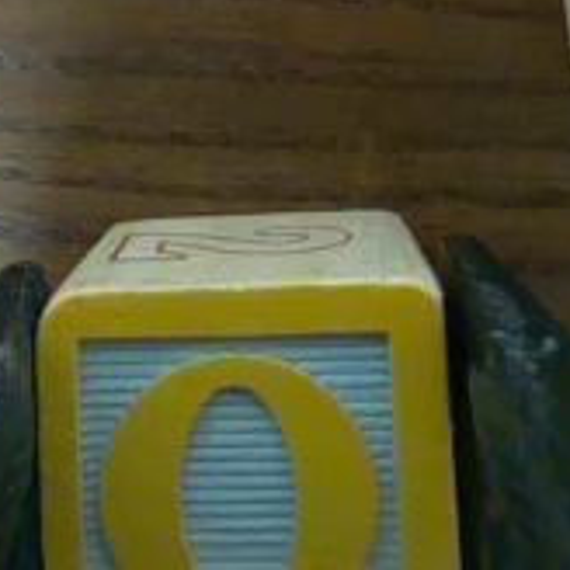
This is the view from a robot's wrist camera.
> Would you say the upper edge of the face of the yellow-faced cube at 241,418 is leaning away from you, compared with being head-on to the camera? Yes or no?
no
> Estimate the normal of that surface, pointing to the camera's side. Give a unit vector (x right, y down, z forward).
(0.01, 0.25, -0.97)
